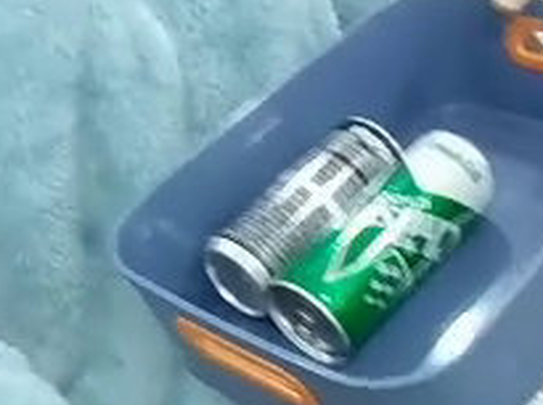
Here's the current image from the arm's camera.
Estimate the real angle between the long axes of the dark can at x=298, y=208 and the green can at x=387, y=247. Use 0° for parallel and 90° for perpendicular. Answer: 2 degrees
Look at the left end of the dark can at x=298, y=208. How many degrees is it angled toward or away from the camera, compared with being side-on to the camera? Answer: 28 degrees toward the camera
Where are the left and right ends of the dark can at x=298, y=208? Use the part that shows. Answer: x=213, y=287 and x=386, y=131
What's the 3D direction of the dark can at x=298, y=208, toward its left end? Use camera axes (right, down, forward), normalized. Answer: x=-0.66, y=0.60, z=-0.44
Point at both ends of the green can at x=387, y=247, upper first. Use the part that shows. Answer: x=480, y=151 and x=296, y=345
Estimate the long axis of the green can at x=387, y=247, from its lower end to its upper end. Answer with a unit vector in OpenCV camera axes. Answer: x=0.63, y=-0.62, z=0.46
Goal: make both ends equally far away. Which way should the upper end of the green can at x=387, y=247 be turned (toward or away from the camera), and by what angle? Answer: turn it 31 degrees toward the camera
